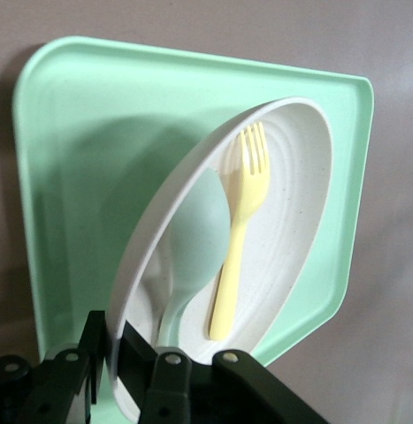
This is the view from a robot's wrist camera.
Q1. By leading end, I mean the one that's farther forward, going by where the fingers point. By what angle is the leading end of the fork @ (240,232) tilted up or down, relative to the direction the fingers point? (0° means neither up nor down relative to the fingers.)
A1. 71° down

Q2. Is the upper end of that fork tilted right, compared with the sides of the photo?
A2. yep

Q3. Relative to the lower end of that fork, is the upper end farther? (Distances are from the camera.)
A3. nope

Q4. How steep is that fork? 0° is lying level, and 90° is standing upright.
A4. 11°

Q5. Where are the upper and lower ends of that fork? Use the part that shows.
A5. (264,122) and (216,340)

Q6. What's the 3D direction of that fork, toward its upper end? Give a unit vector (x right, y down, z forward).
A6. (0.15, -0.92, -0.37)

